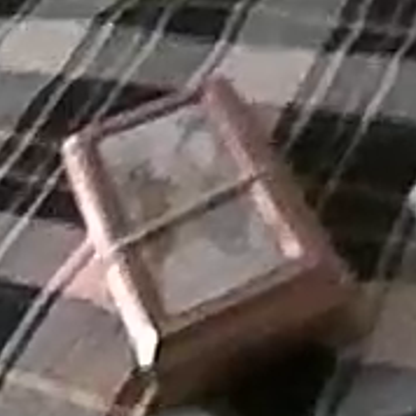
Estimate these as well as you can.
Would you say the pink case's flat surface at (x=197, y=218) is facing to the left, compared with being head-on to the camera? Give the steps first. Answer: Normal (right, down, forward): x=-0.30, y=-0.73, z=-0.61
Result: Yes.
